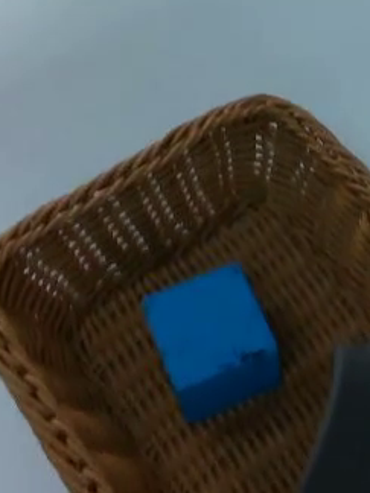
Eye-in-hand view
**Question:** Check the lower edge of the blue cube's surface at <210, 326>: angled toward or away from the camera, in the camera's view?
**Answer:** Toward

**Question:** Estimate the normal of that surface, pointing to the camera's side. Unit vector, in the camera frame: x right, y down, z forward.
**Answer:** [-0.10, -0.47, -0.88]

